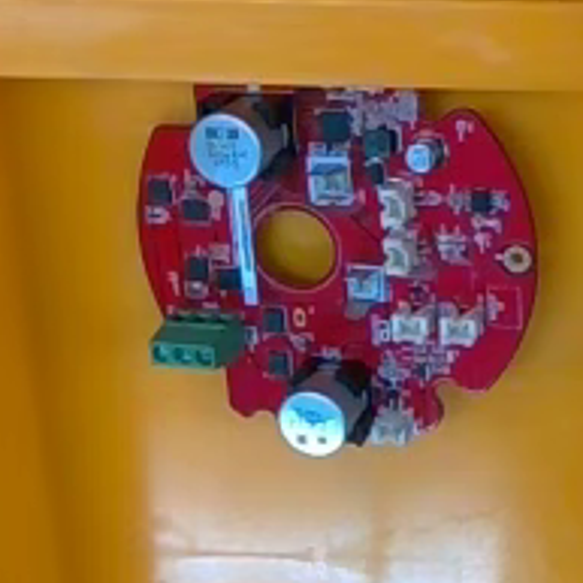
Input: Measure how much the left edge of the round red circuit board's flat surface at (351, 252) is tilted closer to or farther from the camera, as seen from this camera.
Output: 19 deg farther from the camera.
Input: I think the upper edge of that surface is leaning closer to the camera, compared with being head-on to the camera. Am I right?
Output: Yes.
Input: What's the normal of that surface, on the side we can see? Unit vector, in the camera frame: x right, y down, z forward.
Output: x=-0.35, y=0.41, z=-0.85
